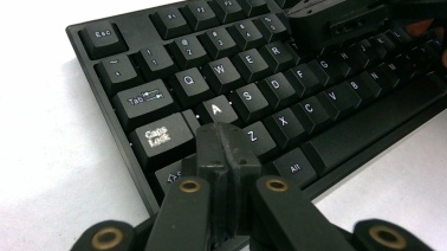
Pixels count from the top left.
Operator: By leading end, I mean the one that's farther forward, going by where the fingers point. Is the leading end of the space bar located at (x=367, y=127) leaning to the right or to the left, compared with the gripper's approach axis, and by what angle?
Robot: Right by 62 deg
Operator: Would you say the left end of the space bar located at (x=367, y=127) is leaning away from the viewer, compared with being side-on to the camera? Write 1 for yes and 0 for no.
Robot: 0
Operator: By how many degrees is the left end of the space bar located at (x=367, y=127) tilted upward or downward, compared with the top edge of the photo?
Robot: Down by 31 deg
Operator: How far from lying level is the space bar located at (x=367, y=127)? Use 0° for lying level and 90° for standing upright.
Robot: 0 deg
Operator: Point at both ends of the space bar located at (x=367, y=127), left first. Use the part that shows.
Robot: (x=309, y=162) and (x=442, y=81)
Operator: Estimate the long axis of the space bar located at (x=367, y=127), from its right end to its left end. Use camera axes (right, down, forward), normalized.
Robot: (-0.81, 0.37, -0.46)
